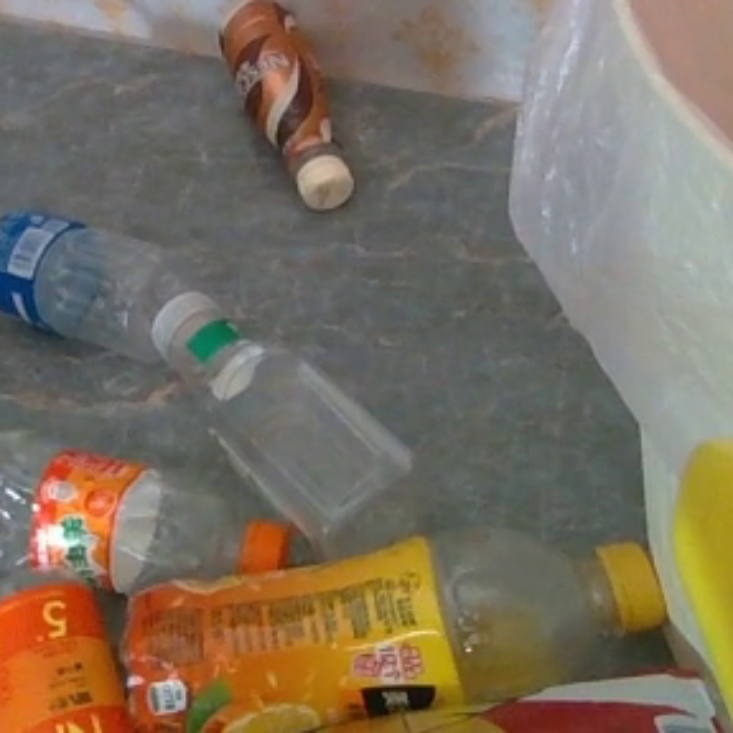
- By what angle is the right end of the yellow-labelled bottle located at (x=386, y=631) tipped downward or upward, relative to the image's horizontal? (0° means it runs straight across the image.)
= 8° upward.
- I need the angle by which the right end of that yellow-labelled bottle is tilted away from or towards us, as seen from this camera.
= 3° away from us.
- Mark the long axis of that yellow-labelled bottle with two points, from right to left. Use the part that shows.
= (x=660, y=590) and (x=125, y=668)
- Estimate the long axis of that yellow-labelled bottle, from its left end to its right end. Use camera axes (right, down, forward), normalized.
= [0.98, -0.18, 0.08]
